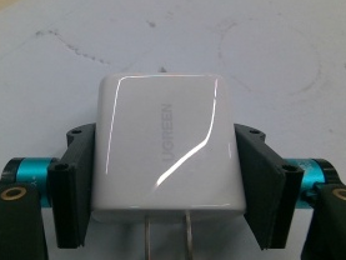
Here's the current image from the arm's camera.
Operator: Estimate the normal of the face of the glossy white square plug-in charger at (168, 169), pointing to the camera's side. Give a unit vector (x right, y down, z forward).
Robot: x=0.12, y=-0.36, z=-0.92
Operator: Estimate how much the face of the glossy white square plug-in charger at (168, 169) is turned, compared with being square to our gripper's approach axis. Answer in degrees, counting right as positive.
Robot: 0
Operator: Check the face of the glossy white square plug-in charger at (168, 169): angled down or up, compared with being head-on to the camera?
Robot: up
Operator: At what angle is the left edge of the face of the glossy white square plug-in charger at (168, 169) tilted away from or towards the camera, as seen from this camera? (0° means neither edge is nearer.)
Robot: 6° towards the camera
